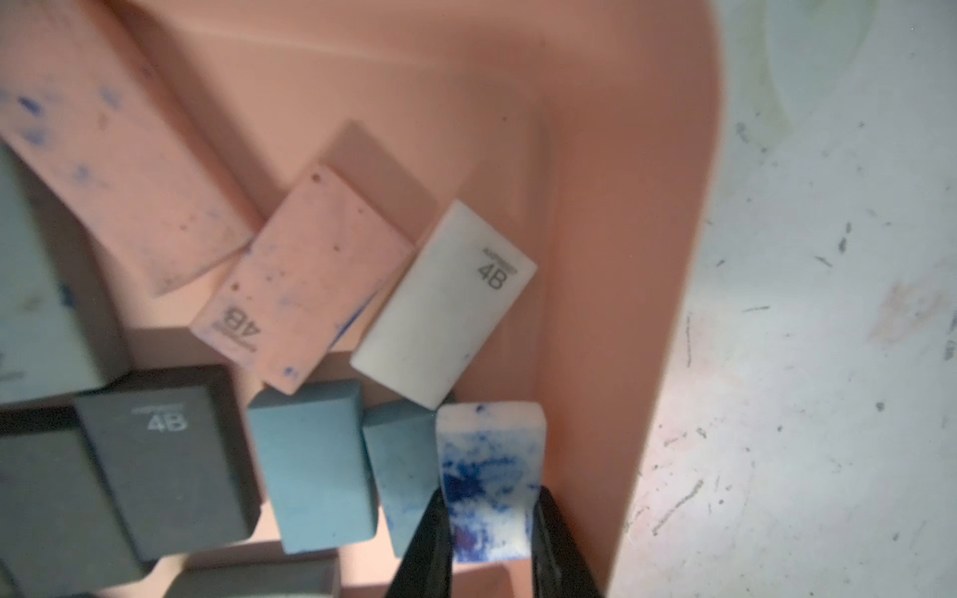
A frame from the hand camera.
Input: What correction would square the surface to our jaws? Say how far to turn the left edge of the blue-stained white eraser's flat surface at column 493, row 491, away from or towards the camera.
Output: turn it 3° away from the camera
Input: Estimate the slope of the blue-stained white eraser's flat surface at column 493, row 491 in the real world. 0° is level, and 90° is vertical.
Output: 8°
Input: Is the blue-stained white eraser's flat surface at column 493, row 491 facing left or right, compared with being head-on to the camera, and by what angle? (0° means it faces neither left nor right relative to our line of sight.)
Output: 6° right
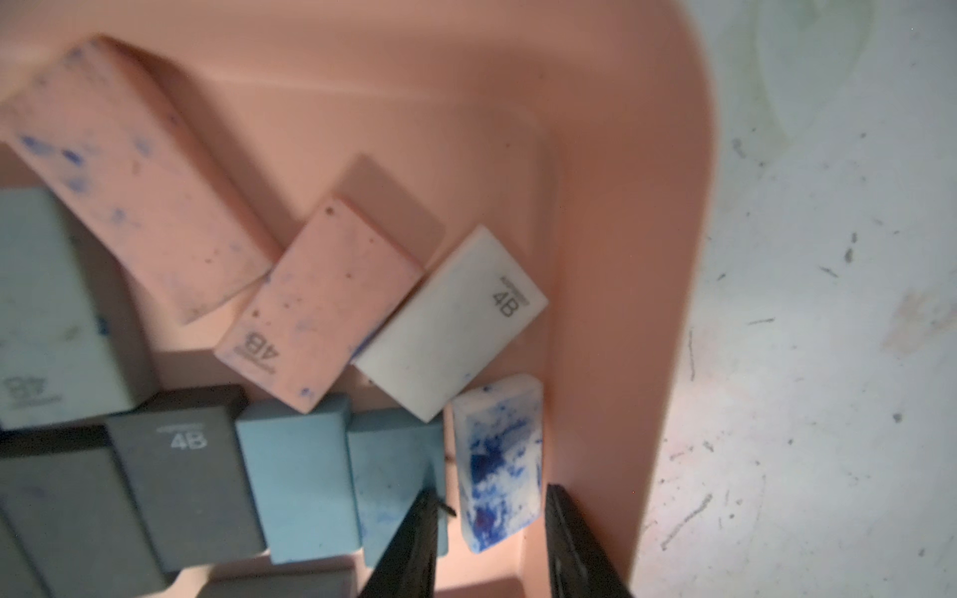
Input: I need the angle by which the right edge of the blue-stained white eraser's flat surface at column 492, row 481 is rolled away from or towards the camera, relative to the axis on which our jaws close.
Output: 19° away from the camera
